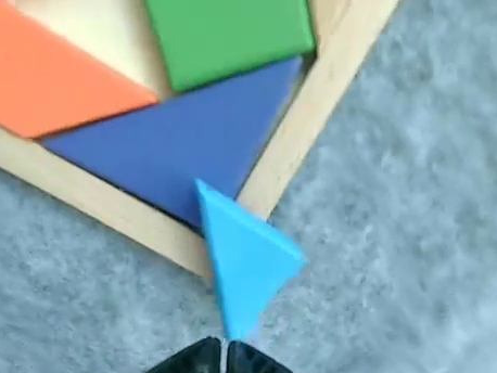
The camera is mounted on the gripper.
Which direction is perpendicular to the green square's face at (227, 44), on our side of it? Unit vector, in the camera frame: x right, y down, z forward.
(0.01, 0.21, -0.98)
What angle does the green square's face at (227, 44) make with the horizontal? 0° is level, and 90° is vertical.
2°.
